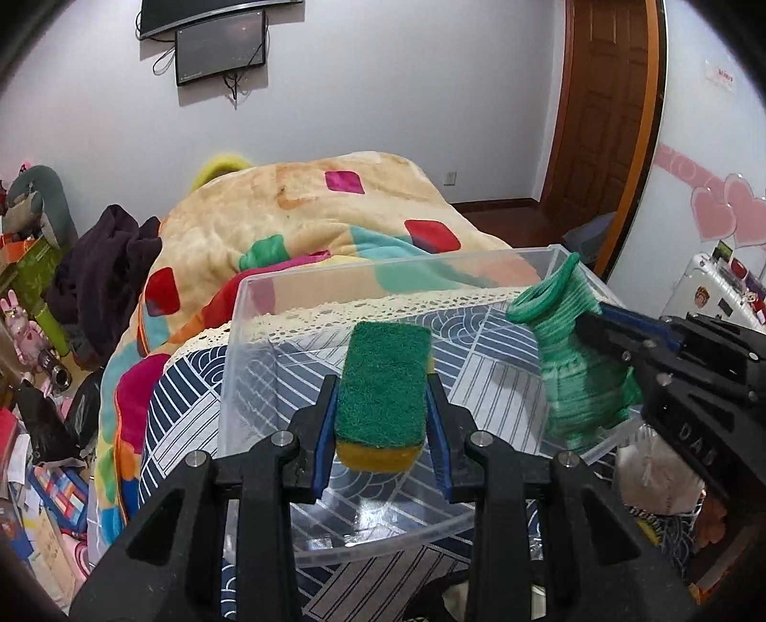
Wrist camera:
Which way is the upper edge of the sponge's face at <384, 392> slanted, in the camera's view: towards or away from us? Away
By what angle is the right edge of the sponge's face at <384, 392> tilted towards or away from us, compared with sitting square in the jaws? 3° away
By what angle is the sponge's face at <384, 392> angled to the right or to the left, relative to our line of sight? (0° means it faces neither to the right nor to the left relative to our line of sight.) 4° right
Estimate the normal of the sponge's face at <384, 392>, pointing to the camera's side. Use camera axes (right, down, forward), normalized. x=0.06, y=-0.73, z=-0.68
